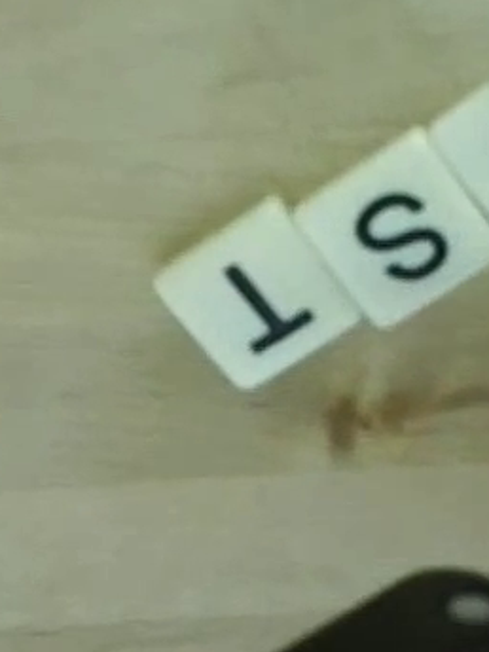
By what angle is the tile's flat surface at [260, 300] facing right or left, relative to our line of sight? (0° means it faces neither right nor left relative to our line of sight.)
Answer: Left by 5°.
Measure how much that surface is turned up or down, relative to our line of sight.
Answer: Down by 26°.
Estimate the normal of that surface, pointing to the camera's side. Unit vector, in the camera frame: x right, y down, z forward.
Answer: x=-0.08, y=0.46, z=-0.88
